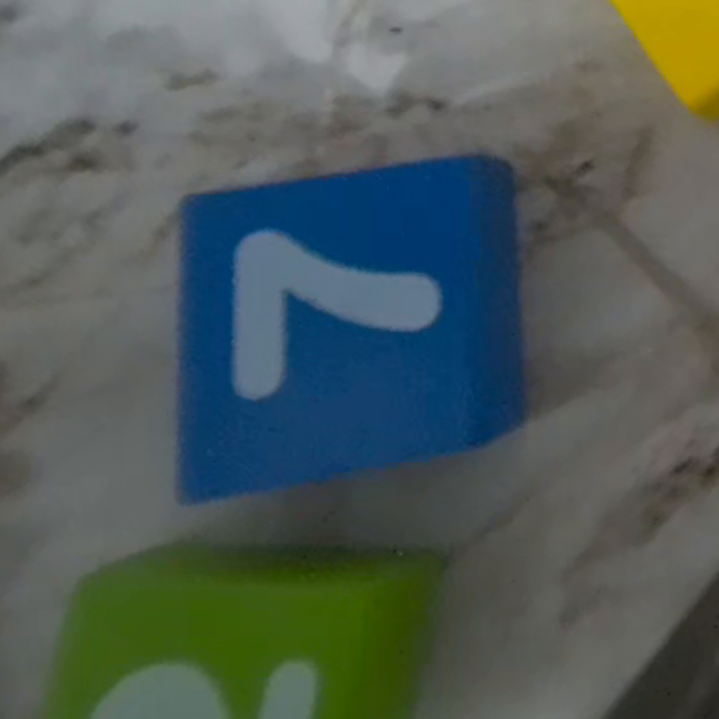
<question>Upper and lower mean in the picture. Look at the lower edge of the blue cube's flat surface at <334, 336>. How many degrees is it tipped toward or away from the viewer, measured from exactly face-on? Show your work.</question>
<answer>Normal (right, down, forward): x=-0.37, y=0.06, z=-0.93
Result: away by 3°</answer>
